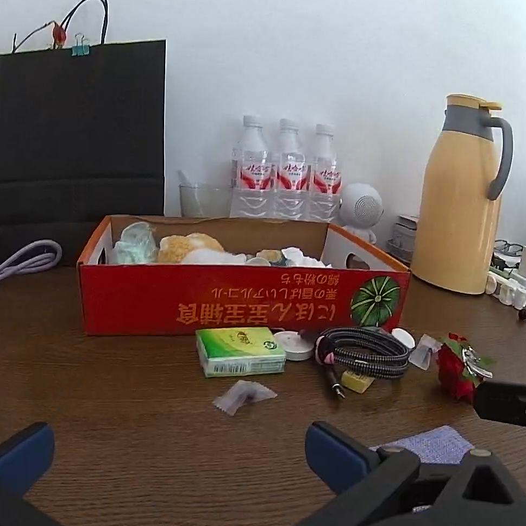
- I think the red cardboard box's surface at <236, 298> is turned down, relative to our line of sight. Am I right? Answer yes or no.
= yes
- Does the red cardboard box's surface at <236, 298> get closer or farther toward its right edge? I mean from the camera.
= farther
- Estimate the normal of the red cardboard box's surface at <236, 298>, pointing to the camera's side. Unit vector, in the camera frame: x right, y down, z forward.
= (0.24, 0.35, -0.91)
